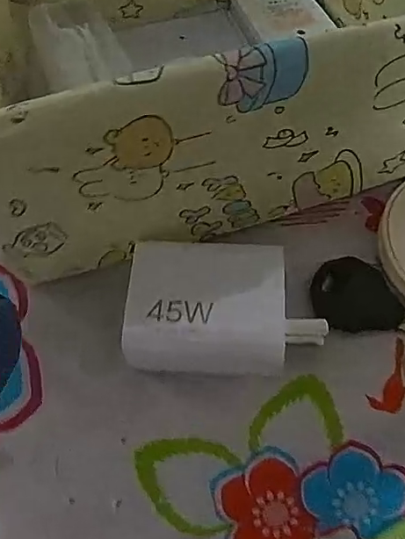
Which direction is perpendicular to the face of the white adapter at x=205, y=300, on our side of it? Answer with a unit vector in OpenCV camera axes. x=-0.05, y=-0.47, z=-0.88
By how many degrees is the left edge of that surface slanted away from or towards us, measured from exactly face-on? Away by 3 degrees
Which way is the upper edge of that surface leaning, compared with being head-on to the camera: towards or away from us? Away
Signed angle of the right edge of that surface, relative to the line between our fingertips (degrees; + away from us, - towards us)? 0
